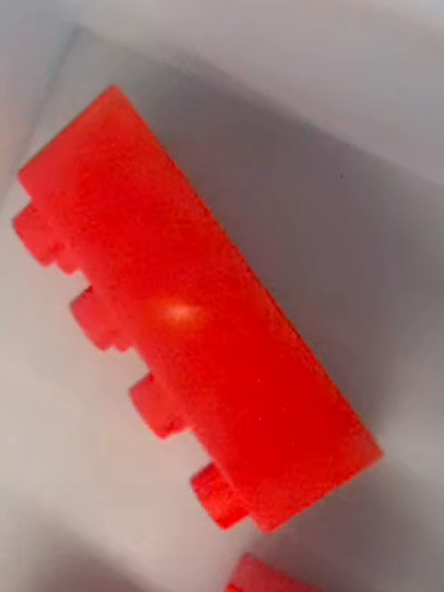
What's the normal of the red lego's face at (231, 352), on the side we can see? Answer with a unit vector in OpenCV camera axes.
x=-0.05, y=-0.08, z=-1.00

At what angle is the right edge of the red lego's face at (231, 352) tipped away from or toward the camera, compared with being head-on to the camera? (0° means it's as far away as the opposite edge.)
2° toward.

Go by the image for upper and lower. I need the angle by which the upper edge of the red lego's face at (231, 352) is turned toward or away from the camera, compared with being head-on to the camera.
2° away.

